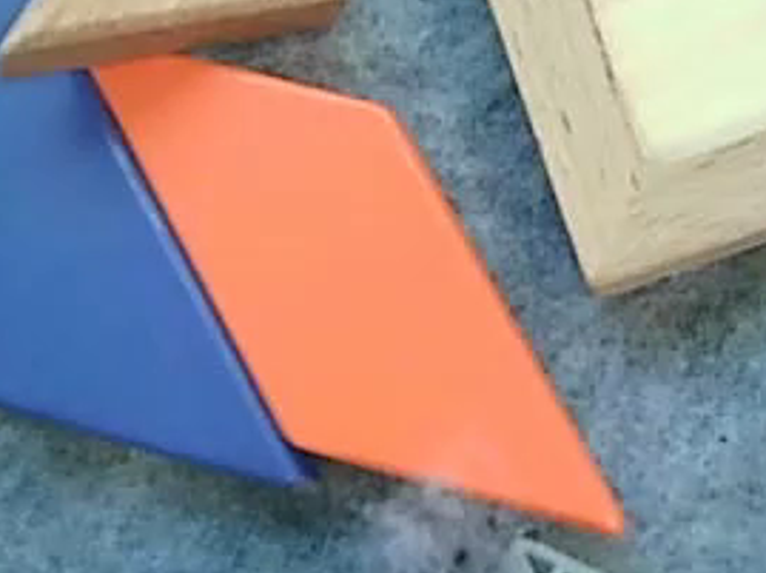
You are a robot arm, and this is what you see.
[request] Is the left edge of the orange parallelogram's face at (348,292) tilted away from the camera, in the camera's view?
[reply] Yes
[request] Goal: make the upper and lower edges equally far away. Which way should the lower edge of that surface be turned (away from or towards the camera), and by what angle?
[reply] Turn it 7° away from the camera
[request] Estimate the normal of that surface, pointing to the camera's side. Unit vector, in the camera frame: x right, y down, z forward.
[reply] x=-0.23, y=-0.12, z=-0.97
